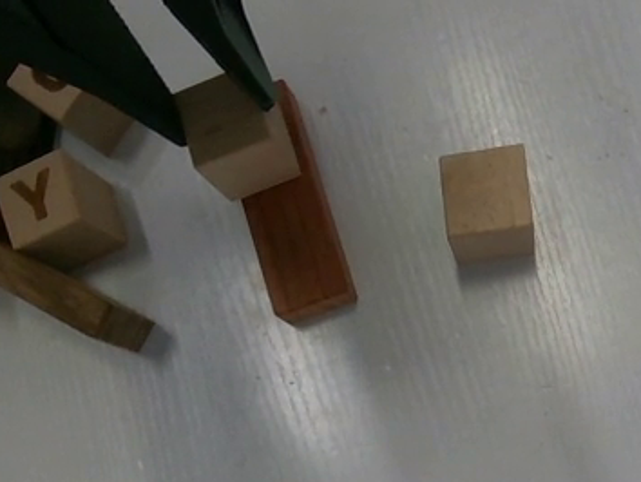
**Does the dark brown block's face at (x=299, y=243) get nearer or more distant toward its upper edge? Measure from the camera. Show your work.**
Normal (right, down, forward): (-0.30, -0.32, -0.90)
Result: more distant

